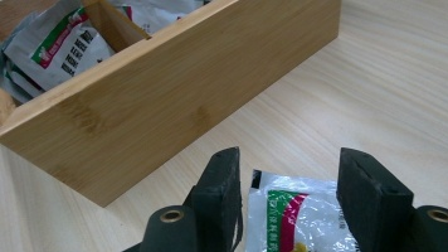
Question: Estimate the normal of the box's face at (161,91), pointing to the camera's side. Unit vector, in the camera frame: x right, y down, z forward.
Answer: x=0.59, y=0.51, z=-0.63

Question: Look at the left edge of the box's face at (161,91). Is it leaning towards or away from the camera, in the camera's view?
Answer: towards

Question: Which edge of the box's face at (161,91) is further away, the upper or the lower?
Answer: lower

